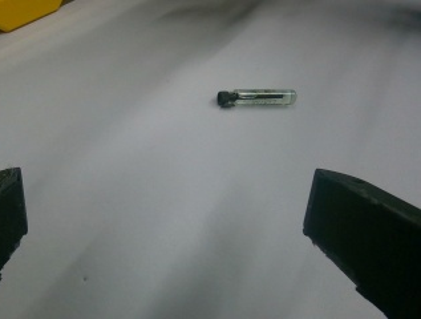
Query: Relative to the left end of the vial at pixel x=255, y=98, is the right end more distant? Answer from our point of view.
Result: yes
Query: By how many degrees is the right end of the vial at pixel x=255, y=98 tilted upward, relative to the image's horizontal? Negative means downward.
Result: 1
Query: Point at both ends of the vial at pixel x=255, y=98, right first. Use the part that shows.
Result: x=296, y=97 and x=217, y=98
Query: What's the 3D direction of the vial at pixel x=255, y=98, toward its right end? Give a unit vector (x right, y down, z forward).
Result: [0.93, -0.04, 0.36]
